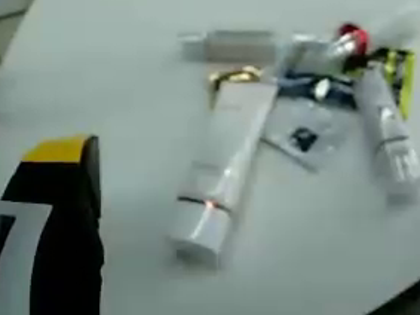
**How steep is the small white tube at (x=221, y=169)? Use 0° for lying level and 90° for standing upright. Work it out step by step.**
Ends: upper (x=253, y=78); lower (x=190, y=258)
Axis, lower to upper (right, down, forward): (0.30, -0.75, 0.58)
Up: (-0.16, -0.55, -0.82)
Result: 6°.

